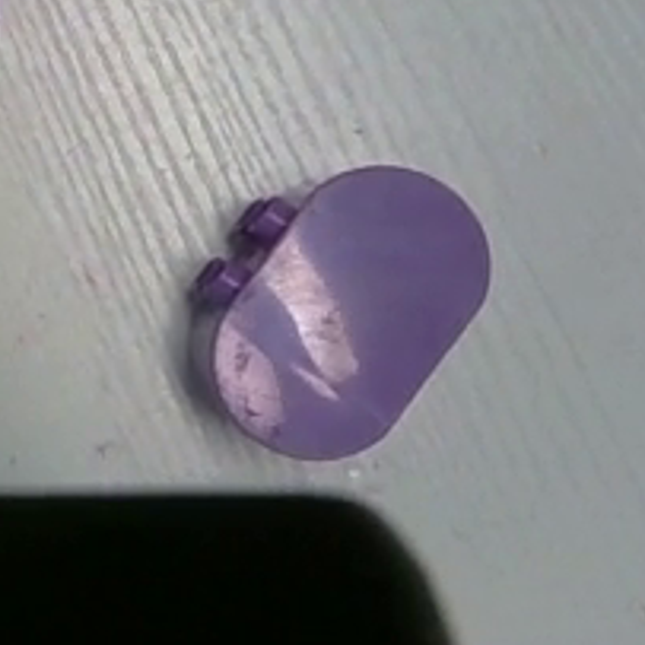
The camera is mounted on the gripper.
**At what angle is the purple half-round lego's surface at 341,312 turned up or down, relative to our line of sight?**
down by 3°

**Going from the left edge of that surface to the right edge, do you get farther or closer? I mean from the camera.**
farther

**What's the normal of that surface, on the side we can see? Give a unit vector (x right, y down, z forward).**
x=0.23, y=0.06, z=-0.97

